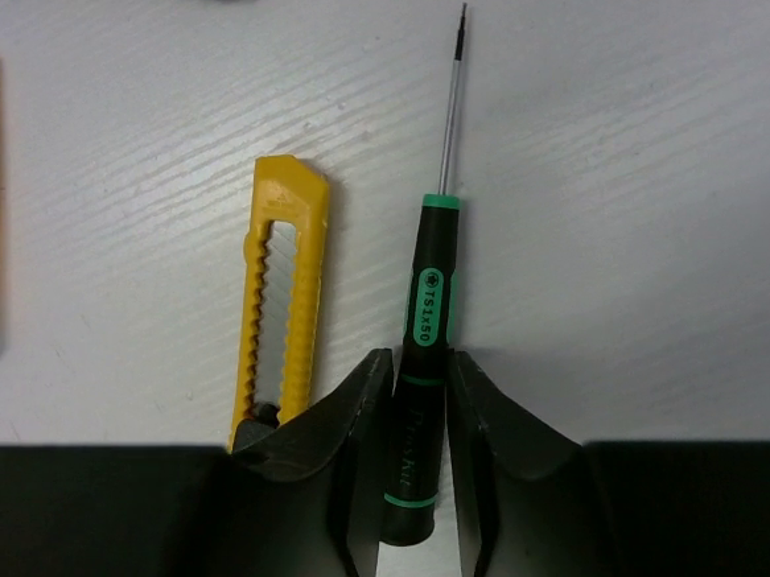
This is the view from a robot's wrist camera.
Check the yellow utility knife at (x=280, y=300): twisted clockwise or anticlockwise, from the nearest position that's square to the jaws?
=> Clockwise
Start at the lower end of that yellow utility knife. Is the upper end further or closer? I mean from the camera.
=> Closer
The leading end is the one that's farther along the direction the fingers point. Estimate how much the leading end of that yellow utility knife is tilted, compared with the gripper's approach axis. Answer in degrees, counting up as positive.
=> 54
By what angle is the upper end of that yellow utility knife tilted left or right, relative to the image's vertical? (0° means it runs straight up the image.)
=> 5° right
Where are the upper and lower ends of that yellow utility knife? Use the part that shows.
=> (x=293, y=156) and (x=267, y=447)
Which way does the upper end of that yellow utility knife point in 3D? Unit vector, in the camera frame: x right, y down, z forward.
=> (0.13, -0.96, -0.23)
